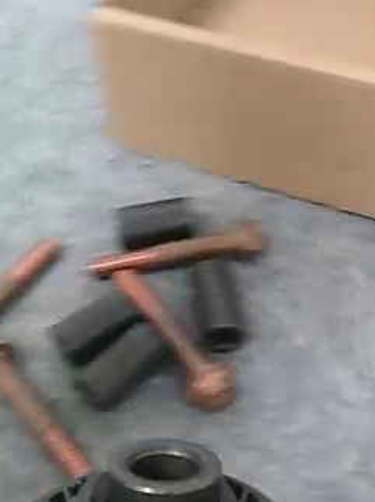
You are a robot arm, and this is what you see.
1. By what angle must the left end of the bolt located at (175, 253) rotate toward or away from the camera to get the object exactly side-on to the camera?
Turn it 1 degree away from the camera.
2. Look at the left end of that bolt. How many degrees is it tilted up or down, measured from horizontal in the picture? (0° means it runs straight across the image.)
10 degrees down.
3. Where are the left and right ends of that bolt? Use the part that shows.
(87, 268) and (262, 238)
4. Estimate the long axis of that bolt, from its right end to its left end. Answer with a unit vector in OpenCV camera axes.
[-0.98, 0.17, -0.04]
